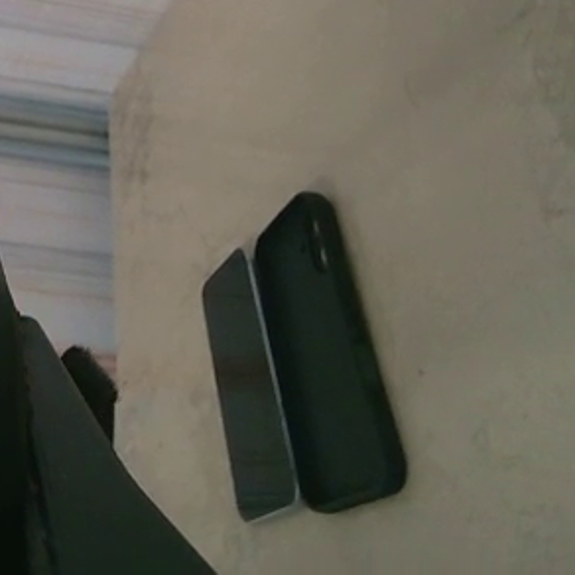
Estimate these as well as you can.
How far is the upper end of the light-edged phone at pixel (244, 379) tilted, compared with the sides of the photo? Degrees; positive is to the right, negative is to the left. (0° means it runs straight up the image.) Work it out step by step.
Ends: upper (220, 252); lower (271, 520)
Result: -11
